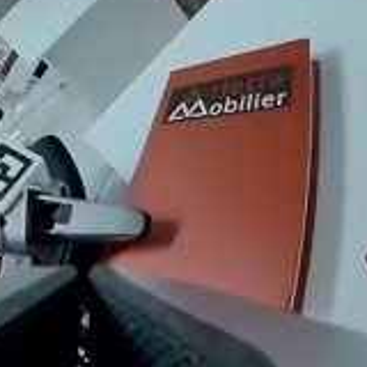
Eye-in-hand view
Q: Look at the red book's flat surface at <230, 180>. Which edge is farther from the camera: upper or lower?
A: Upper.
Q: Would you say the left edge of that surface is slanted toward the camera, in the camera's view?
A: No.
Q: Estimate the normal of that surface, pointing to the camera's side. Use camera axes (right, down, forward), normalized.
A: [-0.47, -0.47, -0.75]
